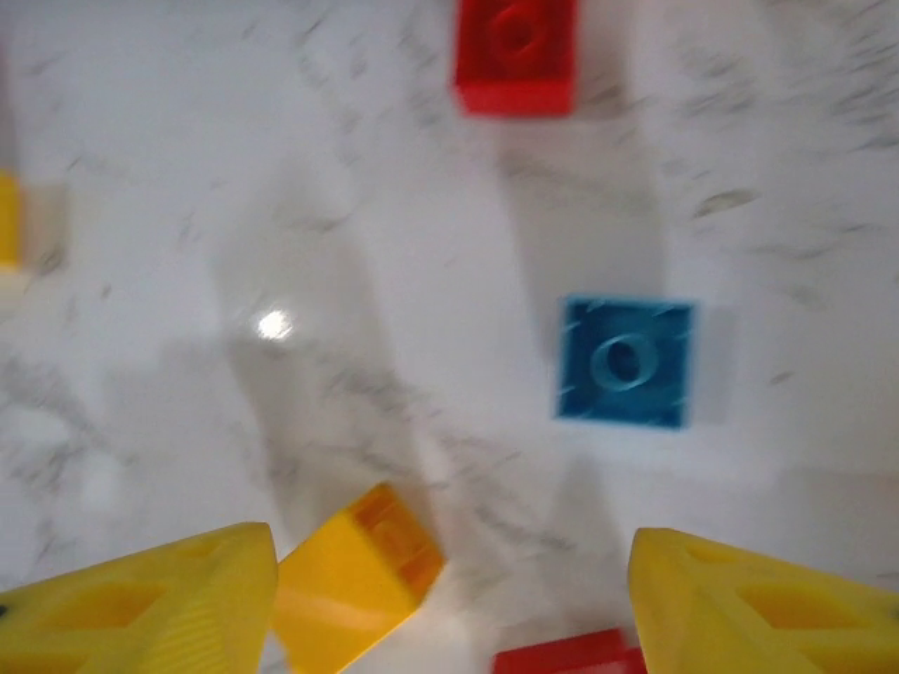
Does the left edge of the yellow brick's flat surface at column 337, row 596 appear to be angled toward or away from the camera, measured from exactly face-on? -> Away
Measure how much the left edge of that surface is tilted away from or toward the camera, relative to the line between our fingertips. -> Away by 12°
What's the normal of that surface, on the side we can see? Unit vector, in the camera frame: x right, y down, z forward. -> [-0.21, -0.02, -0.98]
